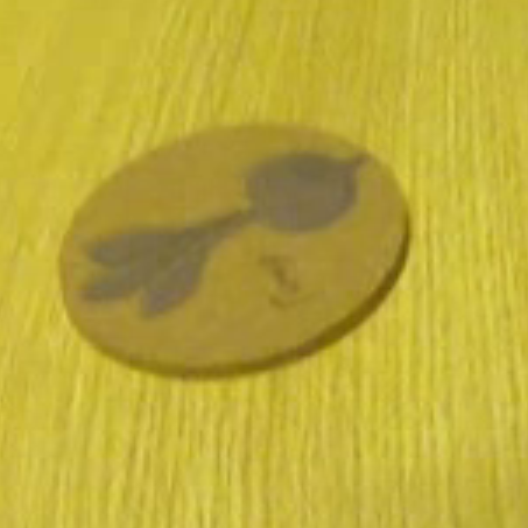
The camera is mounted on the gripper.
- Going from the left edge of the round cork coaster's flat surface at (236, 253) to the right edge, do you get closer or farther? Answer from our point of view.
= closer
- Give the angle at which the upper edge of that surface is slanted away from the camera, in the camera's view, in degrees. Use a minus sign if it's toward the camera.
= 43
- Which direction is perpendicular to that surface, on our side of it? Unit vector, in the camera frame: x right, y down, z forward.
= x=-0.17, y=-0.66, z=-0.73
